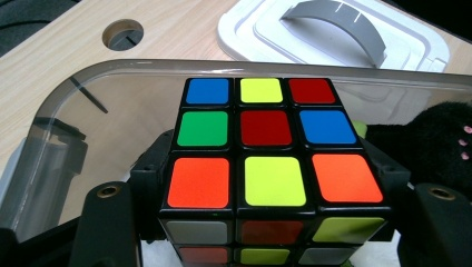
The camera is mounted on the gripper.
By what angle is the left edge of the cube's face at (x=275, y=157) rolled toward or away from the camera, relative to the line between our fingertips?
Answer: 1° away
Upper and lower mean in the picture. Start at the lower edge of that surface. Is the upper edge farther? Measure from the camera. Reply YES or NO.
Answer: YES
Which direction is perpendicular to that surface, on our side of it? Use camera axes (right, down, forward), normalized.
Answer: [-0.02, -0.63, -0.78]
